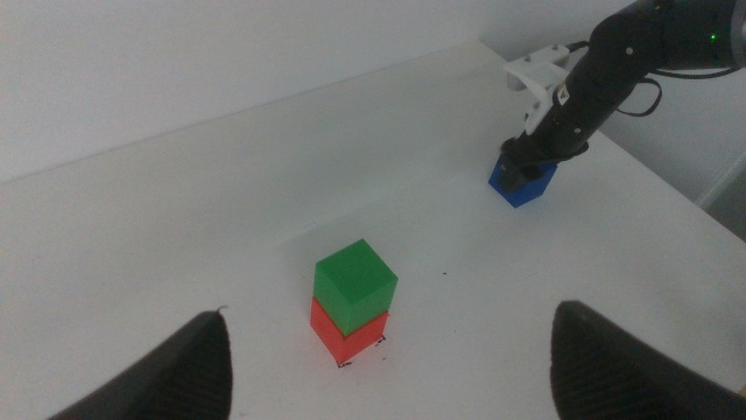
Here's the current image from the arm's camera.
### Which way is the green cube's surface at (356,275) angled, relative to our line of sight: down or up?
Up

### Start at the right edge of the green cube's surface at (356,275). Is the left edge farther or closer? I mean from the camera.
Closer

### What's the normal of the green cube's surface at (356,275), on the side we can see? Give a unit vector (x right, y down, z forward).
(0.16, -0.59, -0.79)

